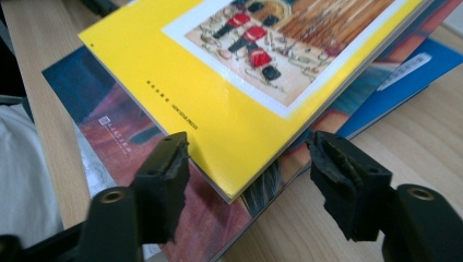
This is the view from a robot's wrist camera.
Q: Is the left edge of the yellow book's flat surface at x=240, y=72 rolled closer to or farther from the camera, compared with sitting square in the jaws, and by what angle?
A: farther by 7°
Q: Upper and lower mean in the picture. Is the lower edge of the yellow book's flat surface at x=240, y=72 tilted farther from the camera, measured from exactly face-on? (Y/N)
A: N
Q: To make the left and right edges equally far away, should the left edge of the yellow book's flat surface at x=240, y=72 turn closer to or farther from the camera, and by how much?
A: turn it closer to the camera by 6°
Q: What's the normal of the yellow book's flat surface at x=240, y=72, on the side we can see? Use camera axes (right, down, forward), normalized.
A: x=-0.11, y=-0.46, z=-0.88
